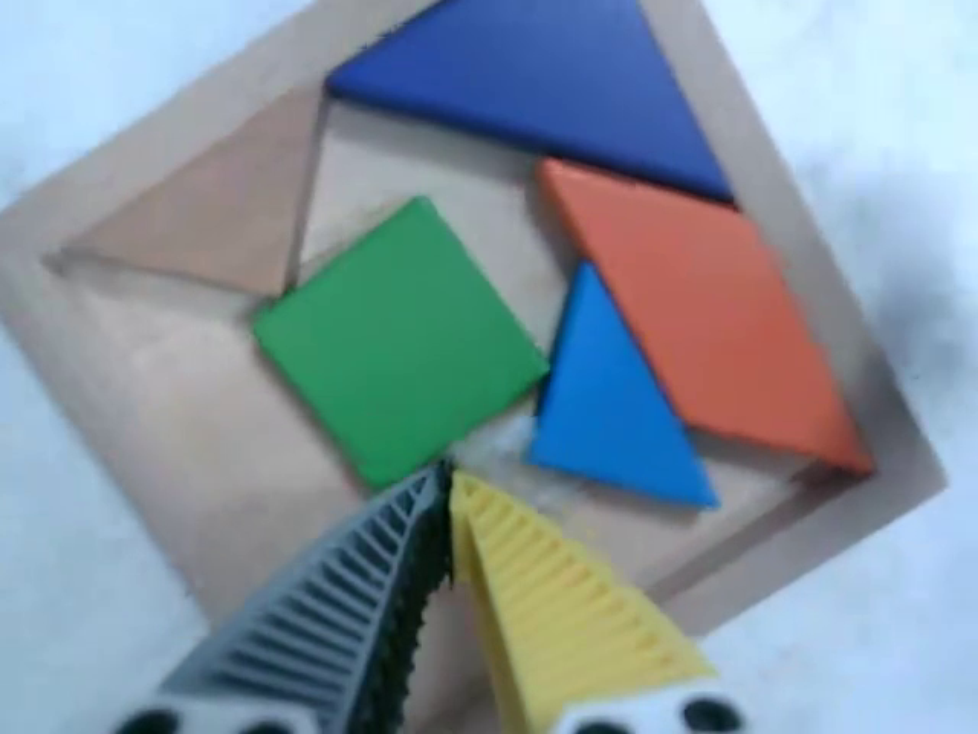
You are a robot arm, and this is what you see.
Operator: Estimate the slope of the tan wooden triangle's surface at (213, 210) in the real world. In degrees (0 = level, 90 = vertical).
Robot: 6 deg
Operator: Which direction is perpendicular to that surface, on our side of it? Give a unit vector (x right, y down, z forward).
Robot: (0.04, 0.19, -0.98)
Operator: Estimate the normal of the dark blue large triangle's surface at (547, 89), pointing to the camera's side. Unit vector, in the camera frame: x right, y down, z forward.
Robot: (0.03, 0.08, -1.00)
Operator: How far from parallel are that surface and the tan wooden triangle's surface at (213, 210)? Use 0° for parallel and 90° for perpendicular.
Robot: 6 deg
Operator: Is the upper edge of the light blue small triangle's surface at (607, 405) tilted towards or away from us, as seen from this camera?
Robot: towards
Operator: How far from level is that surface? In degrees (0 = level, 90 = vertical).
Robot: 3 deg
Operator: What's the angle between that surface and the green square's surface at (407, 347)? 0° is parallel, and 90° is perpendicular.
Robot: 4 deg
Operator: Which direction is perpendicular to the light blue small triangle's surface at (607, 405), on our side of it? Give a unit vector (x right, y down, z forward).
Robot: (0.06, 0.12, -0.99)
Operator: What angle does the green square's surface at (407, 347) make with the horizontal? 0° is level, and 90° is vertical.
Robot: 3 deg
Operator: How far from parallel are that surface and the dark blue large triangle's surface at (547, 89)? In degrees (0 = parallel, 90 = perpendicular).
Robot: 3 deg
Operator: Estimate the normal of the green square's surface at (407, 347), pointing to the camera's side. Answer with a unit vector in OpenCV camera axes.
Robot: (-0.01, 0.11, -0.99)
